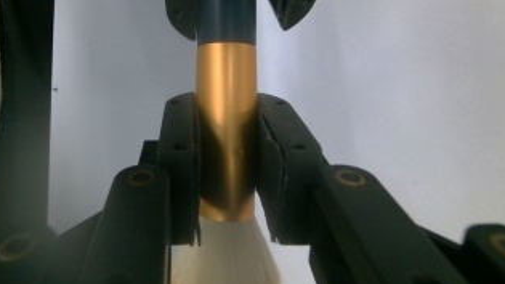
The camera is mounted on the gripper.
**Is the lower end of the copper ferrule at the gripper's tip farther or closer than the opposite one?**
Farther.

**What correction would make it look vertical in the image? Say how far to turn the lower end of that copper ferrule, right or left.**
0 degrees.

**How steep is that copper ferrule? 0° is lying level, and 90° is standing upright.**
11 degrees.

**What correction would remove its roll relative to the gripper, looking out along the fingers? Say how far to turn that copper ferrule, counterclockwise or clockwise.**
0 degrees.

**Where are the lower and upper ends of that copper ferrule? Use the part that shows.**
<228, 221> and <230, 42>

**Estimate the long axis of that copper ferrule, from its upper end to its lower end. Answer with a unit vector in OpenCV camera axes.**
(-0.02, 0.98, 0.21)

